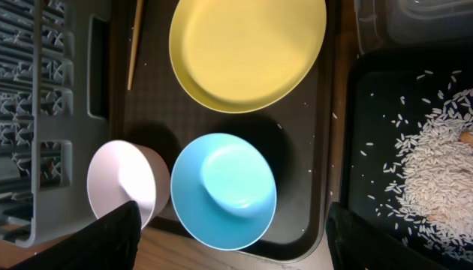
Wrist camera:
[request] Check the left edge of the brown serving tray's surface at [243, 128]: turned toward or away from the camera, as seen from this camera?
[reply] away
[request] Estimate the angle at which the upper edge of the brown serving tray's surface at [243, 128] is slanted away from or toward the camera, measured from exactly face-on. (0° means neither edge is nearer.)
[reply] away by 1 degree
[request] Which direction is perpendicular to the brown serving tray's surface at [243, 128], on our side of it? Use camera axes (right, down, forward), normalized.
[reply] [-0.36, 0.01, -0.93]
